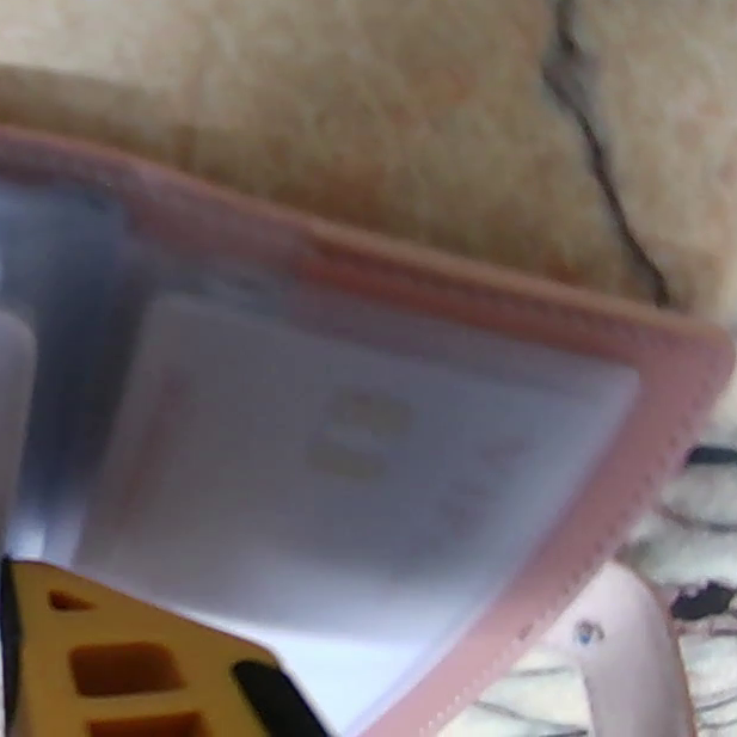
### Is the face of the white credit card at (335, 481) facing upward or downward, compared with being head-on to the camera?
Down

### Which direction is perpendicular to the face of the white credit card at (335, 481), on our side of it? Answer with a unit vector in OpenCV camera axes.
x=-0.01, y=0.54, z=-0.84

